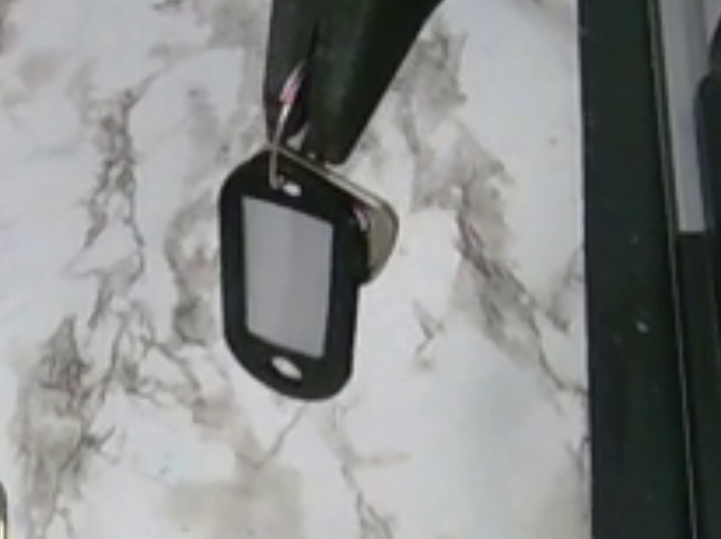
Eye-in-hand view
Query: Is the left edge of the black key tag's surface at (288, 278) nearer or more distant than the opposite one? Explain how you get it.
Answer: Normal (right, down, forward): [-0.31, 0.66, -0.68]
Result: more distant
